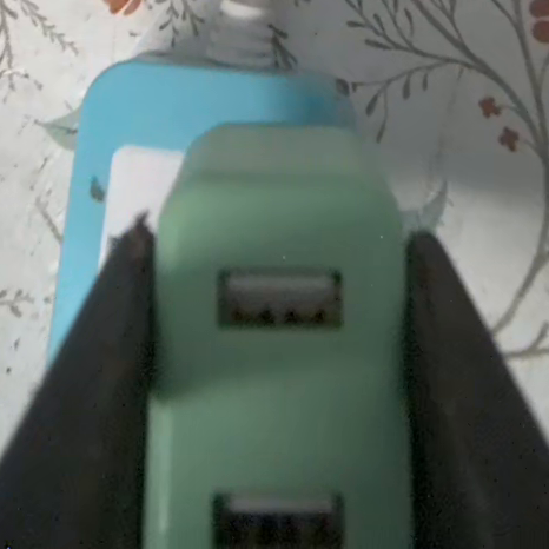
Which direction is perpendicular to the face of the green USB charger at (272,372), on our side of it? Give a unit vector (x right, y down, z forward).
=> [0.00, 0.31, -0.95]
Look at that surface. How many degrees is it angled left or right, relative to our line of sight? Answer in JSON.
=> {"direction": "none", "degrees": 0}
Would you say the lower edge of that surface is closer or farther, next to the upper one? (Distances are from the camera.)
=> Farther
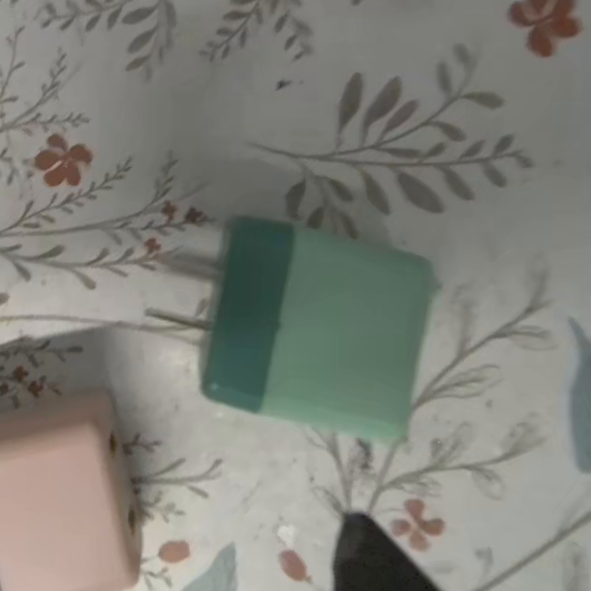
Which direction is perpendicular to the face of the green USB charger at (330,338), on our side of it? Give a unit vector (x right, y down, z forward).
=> [0.21, 0.16, -0.97]
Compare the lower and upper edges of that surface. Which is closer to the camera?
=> Upper
